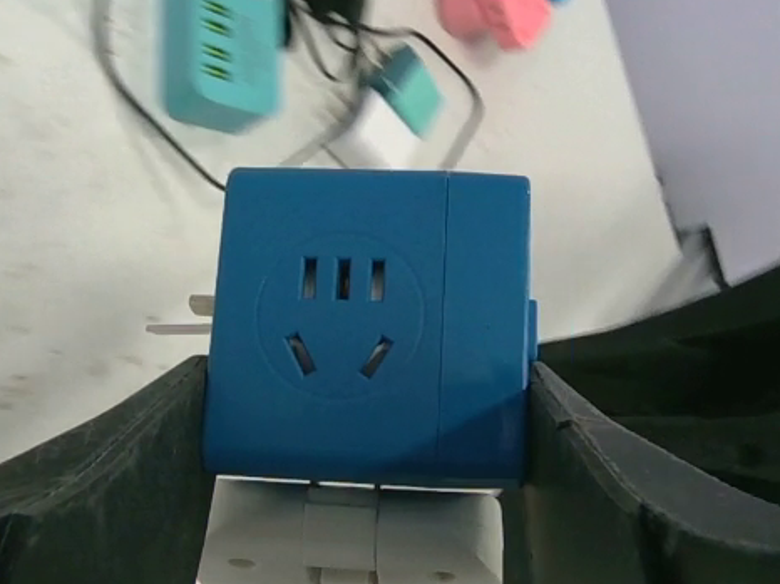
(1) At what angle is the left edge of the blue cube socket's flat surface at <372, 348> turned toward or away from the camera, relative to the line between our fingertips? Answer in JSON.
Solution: {"direction": "away", "degrees": 3}
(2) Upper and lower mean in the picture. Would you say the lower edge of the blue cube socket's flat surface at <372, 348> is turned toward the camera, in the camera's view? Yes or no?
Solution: yes
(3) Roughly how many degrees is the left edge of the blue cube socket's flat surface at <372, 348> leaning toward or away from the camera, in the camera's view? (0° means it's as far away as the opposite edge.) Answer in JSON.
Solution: {"direction": "away", "degrees": 5}
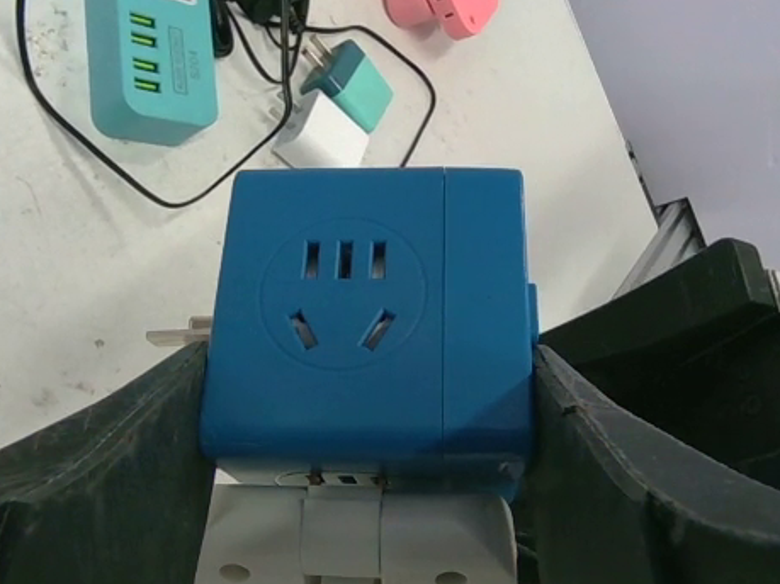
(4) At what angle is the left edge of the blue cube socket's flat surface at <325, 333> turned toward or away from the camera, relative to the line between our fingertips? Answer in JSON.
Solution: {"direction": "away", "degrees": 2}
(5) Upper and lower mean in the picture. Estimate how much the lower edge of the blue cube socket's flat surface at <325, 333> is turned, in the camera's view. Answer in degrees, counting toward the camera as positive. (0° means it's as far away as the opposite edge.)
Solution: 23
